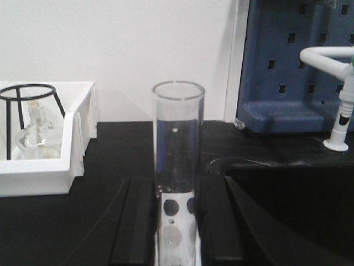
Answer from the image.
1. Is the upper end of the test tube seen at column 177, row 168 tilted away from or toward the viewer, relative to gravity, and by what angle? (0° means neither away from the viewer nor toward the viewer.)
10° away
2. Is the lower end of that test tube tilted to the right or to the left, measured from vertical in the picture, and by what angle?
1° left
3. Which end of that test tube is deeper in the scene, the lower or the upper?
Lower
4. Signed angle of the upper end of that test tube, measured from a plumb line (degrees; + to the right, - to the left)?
-1
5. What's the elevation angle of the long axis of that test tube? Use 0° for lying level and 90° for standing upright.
80°
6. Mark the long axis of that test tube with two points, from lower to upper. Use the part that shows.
column 176, row 265 and column 178, row 81
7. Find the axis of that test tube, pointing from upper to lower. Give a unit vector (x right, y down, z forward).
(-0.01, 0.96, 0.26)
